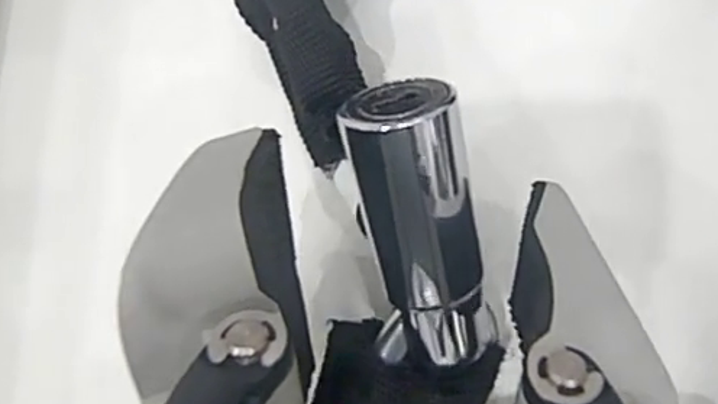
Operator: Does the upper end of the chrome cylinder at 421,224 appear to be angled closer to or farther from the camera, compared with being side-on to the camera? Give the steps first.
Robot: Ends: upper 395,81; lower 448,368
Axis, lower to upper (right, down, forward): (-0.20, -0.93, -0.32)
Result: closer
